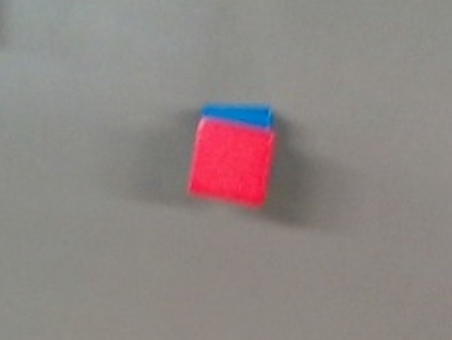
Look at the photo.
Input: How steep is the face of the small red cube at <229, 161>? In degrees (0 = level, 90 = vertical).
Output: 4 degrees
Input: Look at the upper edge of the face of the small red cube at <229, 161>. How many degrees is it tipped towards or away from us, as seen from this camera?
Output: Towards by 4 degrees
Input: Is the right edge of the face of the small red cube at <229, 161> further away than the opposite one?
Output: No
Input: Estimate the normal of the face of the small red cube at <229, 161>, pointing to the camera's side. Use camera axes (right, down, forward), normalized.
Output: [-0.17, 0.08, -0.98]
